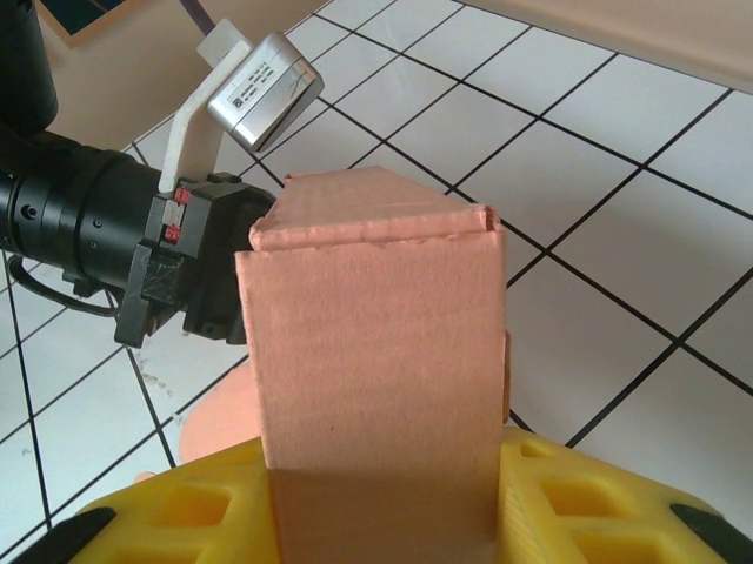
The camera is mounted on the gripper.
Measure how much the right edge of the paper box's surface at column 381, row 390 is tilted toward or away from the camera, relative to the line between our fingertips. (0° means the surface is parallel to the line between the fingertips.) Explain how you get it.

Normal (right, down, forward): [0.08, 0.25, -0.96]
Line between the fingertips: [1.00, -0.02, -0.01]
Result: 5 degrees away

